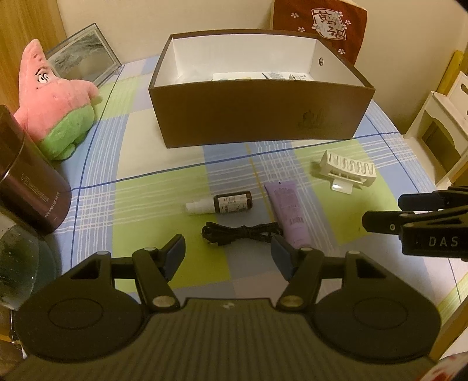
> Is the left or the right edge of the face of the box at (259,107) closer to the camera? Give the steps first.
Normal (right, down, forward): x=0.10, y=0.86, z=-0.49
Result: left
